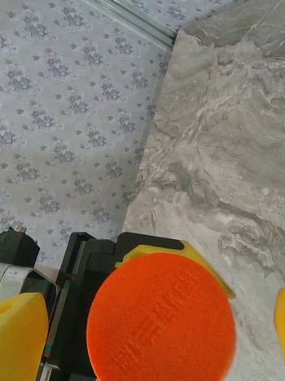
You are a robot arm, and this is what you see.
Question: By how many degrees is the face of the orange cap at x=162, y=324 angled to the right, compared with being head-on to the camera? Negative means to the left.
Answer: 0

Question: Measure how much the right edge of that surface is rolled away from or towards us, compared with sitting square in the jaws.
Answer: 0 degrees

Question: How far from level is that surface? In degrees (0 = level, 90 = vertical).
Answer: 52 degrees

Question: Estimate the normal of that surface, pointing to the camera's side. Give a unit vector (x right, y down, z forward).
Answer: (-0.05, -0.46, -0.89)

